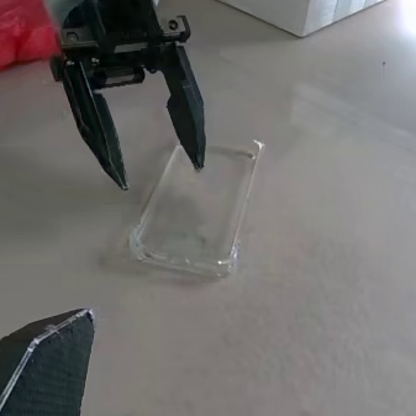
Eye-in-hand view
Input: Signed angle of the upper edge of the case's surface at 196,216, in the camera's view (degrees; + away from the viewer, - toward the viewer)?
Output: 46
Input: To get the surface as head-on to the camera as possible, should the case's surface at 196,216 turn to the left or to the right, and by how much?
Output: 0 deg
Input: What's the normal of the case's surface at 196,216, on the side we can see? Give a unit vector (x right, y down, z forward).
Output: x=0.02, y=-0.73, z=-0.68
